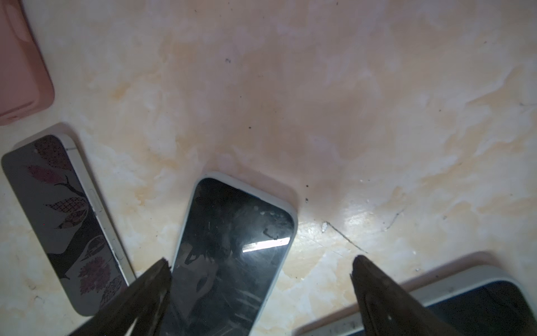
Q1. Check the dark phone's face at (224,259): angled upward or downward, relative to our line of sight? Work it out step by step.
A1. Normal (right, down, forward): (-0.14, 0.23, -0.96)
Result: downward

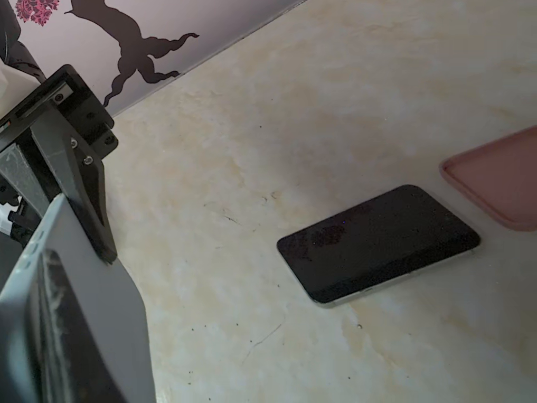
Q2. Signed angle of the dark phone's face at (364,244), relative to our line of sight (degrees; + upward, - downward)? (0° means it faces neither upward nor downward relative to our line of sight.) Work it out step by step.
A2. Normal (right, down, forward): (-0.24, -0.53, -0.82)
Result: 29

